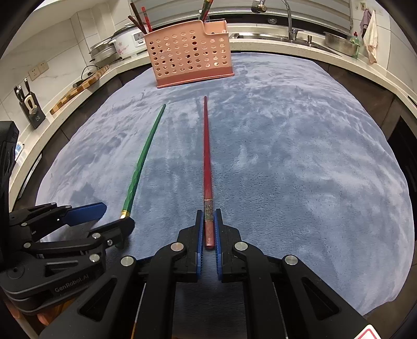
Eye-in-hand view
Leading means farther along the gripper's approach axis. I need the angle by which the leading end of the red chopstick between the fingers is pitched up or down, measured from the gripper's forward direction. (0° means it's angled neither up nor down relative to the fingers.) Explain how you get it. Ends: upper 205,96; lower 209,249
Axis, lower to upper (right, down, forward): [-0.03, -0.75, 0.66]
Fingers: [0.00, -0.22, 0.98]
Result: Up by 36°
